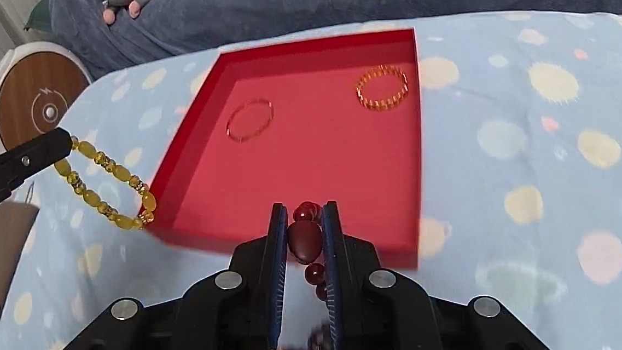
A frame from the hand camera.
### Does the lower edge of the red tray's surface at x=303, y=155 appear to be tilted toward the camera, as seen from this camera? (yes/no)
yes

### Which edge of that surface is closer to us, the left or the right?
right

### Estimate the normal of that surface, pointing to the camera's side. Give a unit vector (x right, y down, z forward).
x=-0.28, y=-0.54, z=-0.79

